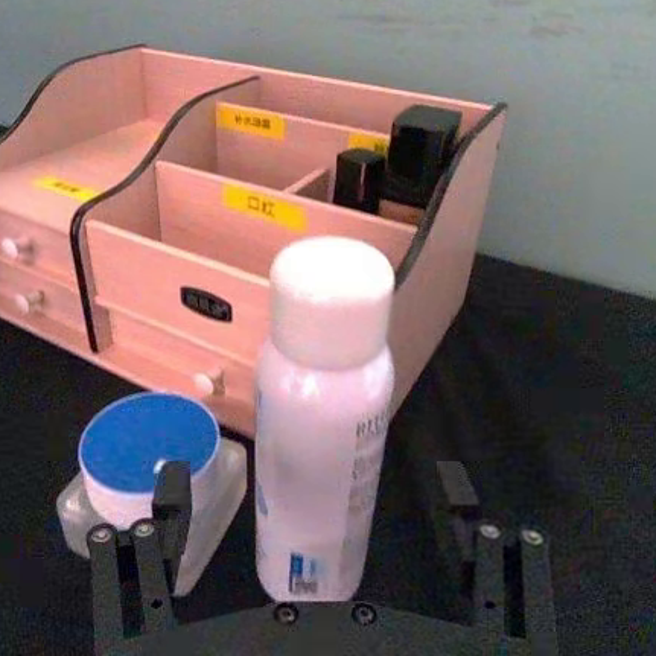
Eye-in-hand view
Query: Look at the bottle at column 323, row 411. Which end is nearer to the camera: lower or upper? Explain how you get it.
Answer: Ends: upper column 341, row 237; lower column 303, row 604
Axis, lower to upper (right, down, forward): (0.08, -0.85, -0.52)
Result: upper
